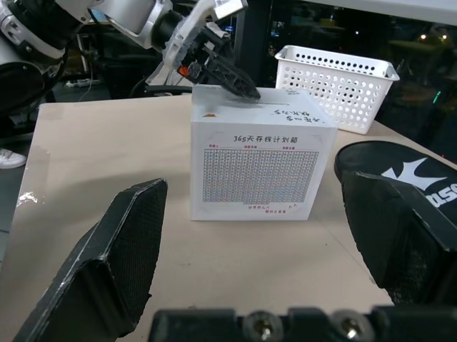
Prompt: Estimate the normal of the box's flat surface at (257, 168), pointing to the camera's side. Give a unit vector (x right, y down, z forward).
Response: x=0.05, y=0.47, z=-0.88

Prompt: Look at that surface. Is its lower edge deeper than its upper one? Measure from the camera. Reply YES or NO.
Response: YES

